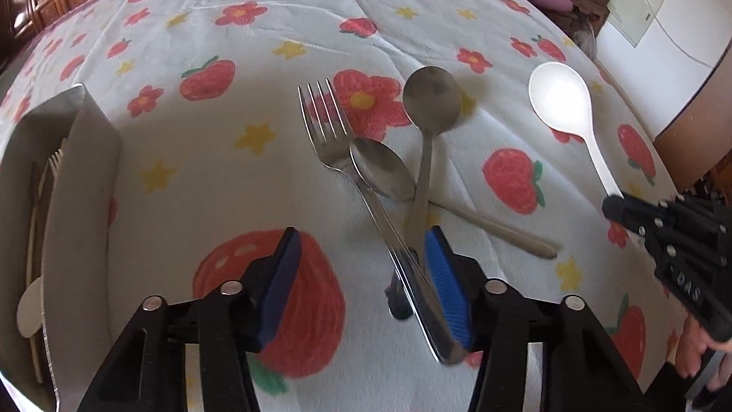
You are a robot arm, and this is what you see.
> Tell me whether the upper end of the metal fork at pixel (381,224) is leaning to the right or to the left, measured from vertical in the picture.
left
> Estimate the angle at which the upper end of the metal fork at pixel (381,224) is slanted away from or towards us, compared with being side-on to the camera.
away by 19 deg
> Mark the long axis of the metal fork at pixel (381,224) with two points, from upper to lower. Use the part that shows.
(305,83) and (458,362)
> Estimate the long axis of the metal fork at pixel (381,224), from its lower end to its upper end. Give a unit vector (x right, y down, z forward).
x=-0.45, y=-0.84, z=0.31
